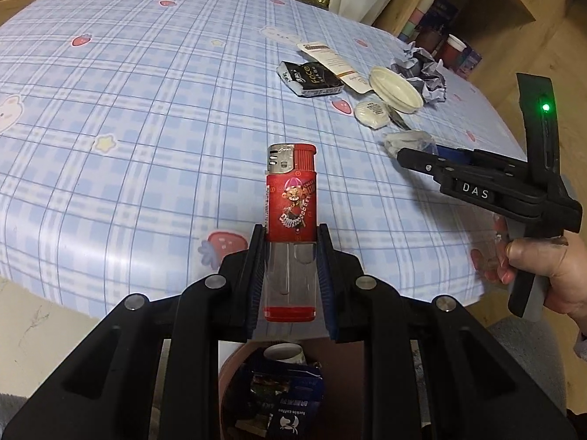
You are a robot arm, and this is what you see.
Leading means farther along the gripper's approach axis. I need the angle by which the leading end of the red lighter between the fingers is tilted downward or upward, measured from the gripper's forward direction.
Up by 60°
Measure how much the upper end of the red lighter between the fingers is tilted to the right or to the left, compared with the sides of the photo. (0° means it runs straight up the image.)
Right by 1°
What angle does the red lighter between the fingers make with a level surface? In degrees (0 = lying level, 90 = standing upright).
24°
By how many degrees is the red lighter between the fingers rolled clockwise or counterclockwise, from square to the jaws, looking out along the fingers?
CW by 1°
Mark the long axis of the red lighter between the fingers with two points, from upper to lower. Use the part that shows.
<292, 143> and <289, 322>
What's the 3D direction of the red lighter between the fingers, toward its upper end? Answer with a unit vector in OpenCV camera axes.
(0.01, -1.00, 0.04)
